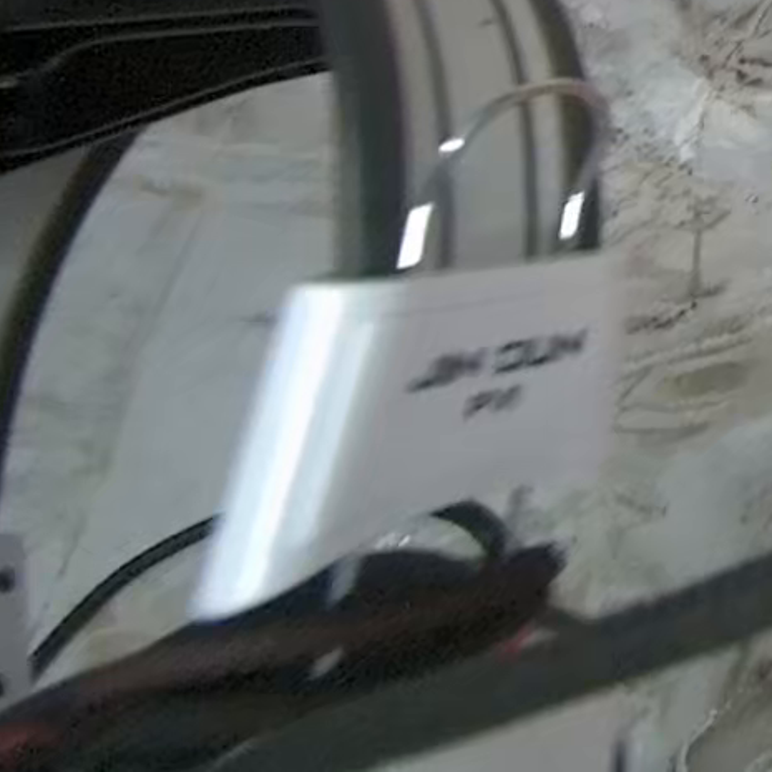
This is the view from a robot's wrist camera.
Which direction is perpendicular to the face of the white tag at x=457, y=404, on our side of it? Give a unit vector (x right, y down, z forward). x=0.45, y=0.29, z=-0.84
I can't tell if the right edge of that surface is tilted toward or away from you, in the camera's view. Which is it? Away from me.
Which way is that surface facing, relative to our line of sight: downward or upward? Downward.
